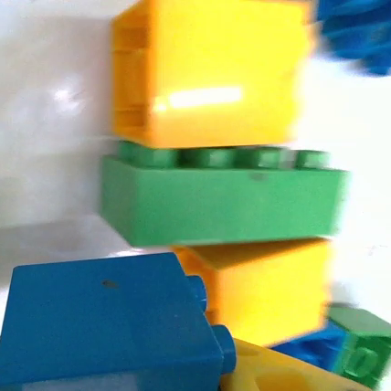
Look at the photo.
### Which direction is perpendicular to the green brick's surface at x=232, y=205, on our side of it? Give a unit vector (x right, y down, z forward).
[0.47, 0.22, -0.86]

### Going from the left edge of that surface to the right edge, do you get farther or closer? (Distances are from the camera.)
Farther.

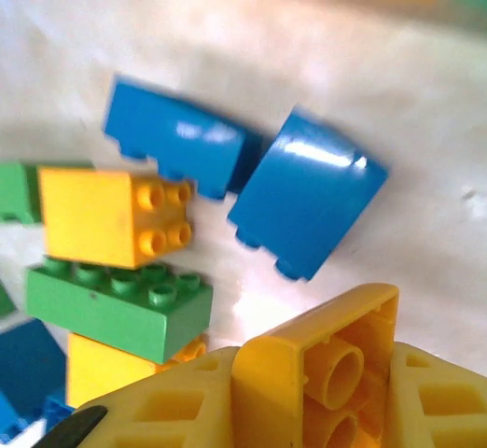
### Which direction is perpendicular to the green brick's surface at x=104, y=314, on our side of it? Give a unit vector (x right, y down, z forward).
[-0.42, 0.12, -0.90]

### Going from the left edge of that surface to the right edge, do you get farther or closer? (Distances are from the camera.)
Closer.

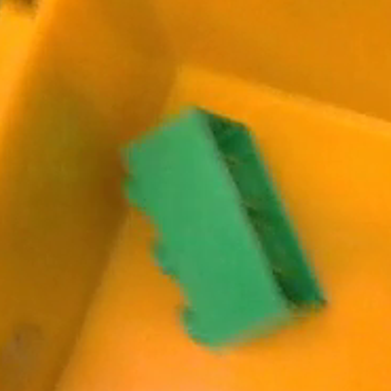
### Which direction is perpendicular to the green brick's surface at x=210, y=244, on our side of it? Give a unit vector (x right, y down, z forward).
[-0.27, -0.25, -0.93]

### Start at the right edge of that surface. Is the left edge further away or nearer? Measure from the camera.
Further away.

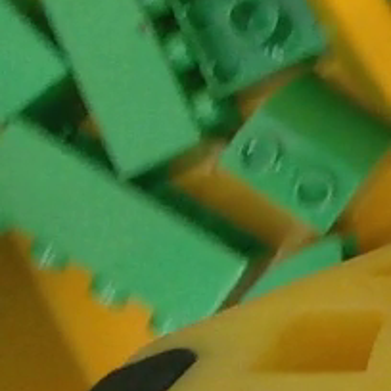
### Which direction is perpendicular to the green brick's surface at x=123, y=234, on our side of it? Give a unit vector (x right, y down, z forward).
[-0.28, 0.01, -0.96]

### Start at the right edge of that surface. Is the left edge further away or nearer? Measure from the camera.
Further away.

